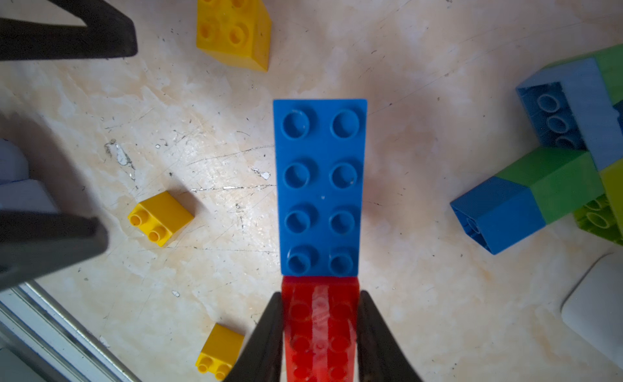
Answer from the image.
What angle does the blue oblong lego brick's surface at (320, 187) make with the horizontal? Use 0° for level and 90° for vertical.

1 degree

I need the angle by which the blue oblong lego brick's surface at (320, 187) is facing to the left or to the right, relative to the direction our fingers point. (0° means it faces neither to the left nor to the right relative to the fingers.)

left by 2 degrees

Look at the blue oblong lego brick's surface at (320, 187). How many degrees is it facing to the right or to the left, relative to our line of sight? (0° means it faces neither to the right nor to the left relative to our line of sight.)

left by 1 degree

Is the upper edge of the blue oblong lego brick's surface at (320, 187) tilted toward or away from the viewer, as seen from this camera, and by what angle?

toward by 14 degrees

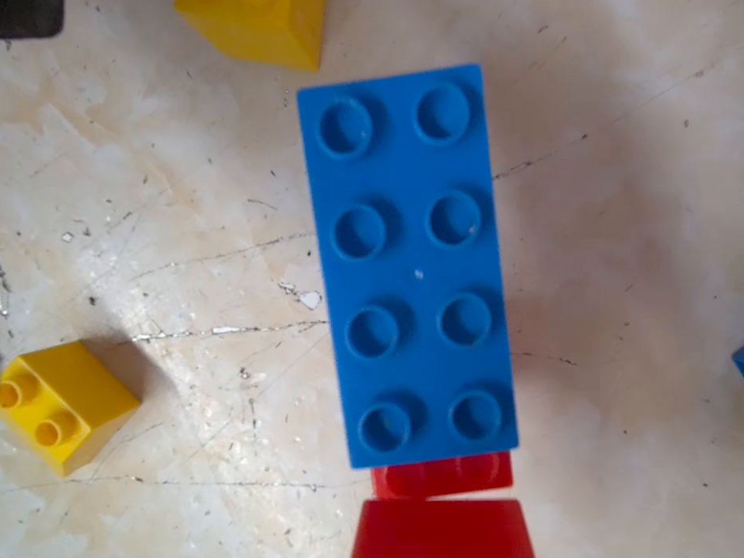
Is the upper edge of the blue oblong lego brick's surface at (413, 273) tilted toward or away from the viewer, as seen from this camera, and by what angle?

toward by 3 degrees

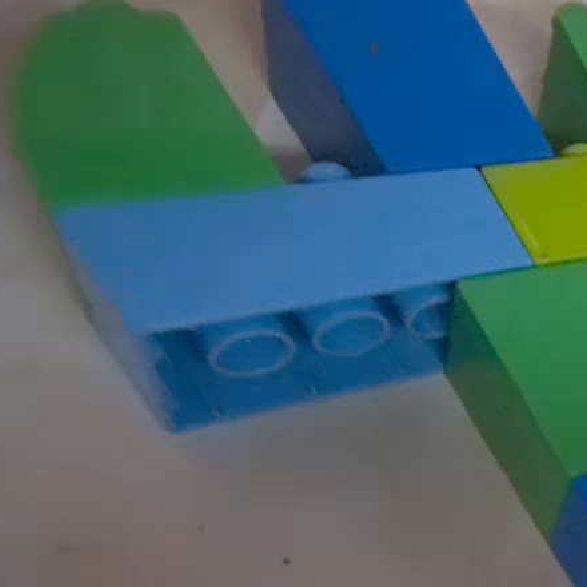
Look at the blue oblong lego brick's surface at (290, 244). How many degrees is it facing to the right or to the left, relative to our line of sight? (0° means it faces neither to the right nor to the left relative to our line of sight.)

right by 1 degree

